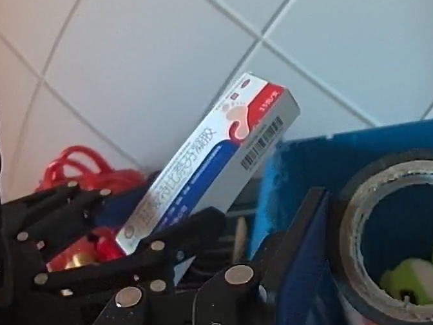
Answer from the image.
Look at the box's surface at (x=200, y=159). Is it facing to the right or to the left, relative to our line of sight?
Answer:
to the left
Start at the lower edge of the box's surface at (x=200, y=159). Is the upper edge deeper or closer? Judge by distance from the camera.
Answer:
deeper
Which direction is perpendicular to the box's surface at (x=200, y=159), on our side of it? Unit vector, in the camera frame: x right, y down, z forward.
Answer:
[-0.49, -0.49, -0.72]
